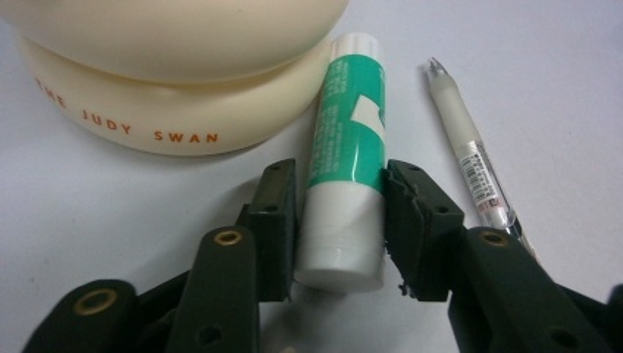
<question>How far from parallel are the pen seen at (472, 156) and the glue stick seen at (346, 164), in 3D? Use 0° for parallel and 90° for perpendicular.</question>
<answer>15 degrees</answer>
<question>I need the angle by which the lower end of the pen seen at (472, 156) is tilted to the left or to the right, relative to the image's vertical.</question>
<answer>24 degrees right</answer>
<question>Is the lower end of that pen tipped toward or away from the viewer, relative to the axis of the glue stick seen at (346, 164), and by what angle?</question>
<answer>8 degrees away</answer>
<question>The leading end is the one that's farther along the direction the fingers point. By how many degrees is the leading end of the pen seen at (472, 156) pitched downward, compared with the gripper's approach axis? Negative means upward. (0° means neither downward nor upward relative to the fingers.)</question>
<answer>-44</answer>
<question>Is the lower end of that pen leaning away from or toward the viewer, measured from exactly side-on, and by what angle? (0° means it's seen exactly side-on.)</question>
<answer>26 degrees toward</answer>
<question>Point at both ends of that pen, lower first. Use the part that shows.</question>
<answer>(518, 262) and (429, 59)</answer>
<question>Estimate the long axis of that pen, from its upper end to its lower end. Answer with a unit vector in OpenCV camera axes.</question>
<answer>[0.14, 0.87, -0.47]</answer>
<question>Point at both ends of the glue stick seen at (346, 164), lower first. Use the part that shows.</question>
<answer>(334, 291) and (357, 33)</answer>
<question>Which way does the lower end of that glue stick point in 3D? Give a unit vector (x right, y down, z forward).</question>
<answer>[-0.13, 0.87, -0.47]</answer>
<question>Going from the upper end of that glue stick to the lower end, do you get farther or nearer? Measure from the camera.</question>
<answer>nearer</answer>
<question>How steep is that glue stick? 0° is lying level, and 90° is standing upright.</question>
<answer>3 degrees</answer>
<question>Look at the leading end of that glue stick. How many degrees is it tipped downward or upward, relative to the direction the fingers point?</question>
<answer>44 degrees up</answer>
